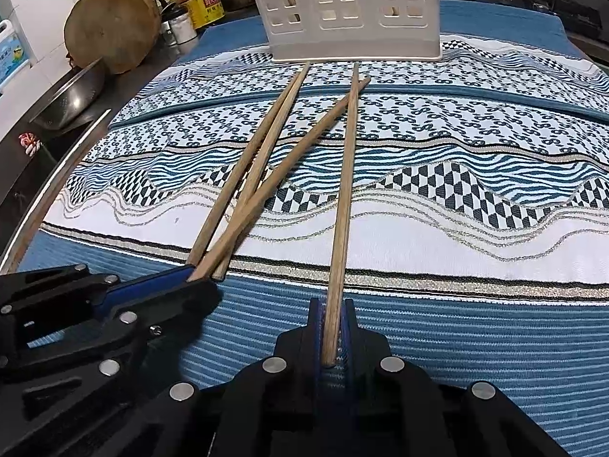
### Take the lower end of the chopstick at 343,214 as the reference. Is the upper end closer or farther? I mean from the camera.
Farther.

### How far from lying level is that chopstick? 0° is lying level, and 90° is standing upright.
1°.

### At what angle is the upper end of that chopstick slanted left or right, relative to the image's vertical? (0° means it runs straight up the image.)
6° right.

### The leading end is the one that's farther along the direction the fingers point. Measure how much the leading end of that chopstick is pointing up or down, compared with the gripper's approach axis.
42° up.

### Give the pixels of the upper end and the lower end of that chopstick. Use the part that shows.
356,62 and 326,366

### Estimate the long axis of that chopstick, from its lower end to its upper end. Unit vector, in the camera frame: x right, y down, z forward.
x=0.15, y=-0.82, z=0.55

